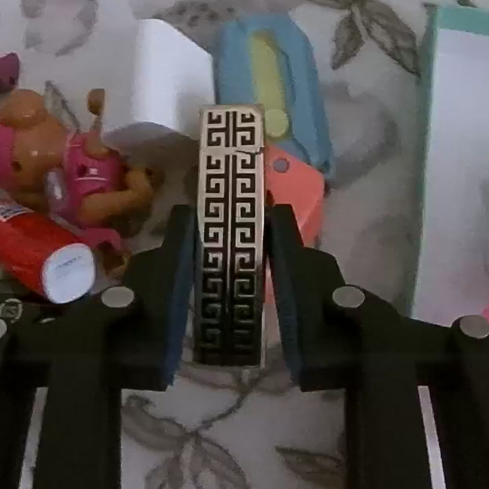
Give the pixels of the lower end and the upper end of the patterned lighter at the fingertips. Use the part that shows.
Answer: (227, 366) and (234, 105)
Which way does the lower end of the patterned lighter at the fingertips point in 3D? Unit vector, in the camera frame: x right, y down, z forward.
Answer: [-0.02, 1.00, -0.09]
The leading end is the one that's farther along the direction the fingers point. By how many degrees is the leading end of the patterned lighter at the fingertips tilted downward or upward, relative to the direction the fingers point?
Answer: up by 52 degrees
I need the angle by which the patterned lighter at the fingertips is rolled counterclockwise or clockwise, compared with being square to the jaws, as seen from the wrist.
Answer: CW by 2 degrees
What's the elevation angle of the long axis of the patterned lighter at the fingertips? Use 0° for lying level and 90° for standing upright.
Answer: 2 degrees
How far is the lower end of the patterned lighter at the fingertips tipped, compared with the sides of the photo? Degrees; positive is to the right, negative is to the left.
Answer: -2
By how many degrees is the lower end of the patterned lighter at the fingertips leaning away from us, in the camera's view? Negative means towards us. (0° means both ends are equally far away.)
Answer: -7
